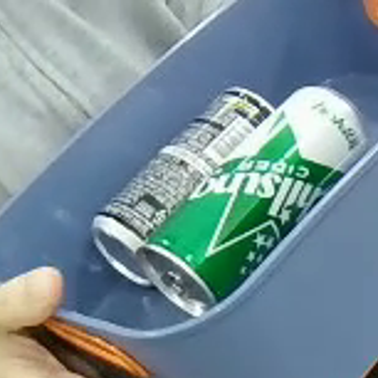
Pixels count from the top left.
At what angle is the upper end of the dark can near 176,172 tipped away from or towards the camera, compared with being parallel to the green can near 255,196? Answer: 0°
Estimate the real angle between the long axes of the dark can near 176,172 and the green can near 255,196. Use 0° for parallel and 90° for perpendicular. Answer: 2°
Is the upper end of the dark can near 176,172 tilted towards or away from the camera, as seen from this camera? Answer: away
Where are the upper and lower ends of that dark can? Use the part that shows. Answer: 256,92 and 98,255
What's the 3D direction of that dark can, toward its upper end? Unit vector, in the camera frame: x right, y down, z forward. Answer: (0.63, -0.69, 0.35)
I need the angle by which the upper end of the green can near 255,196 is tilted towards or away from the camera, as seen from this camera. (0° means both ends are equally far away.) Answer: away by 24°
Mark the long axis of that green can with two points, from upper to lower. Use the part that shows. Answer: 351,104 and 163,292
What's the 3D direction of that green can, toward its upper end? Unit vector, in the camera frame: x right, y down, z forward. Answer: (0.65, -0.67, 0.36)
